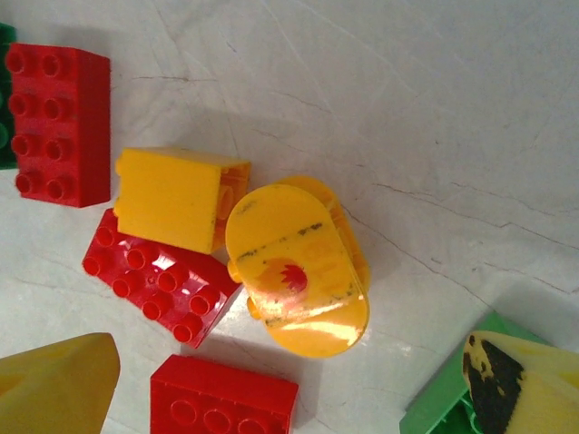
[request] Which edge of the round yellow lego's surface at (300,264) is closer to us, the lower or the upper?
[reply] upper
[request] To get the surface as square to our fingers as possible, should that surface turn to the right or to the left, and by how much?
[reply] turn it 13 deg right
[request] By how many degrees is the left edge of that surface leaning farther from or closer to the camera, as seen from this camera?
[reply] 10 deg farther
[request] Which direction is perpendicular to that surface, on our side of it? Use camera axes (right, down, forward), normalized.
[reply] (-0.20, 0.15, -0.97)
